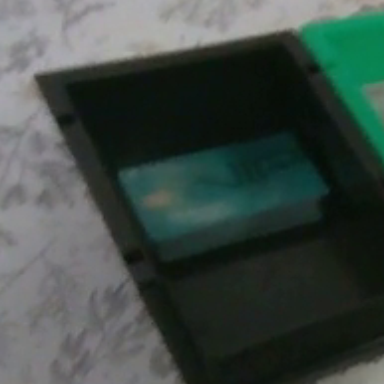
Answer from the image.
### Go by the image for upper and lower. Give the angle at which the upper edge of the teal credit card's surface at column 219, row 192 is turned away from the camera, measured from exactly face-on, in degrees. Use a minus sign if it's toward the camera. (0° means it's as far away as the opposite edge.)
41

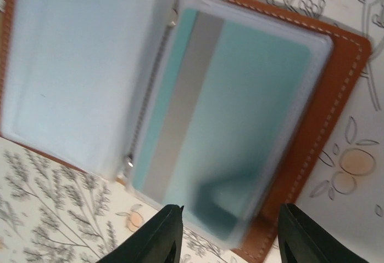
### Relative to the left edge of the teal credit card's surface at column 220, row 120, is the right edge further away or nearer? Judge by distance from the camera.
Nearer.

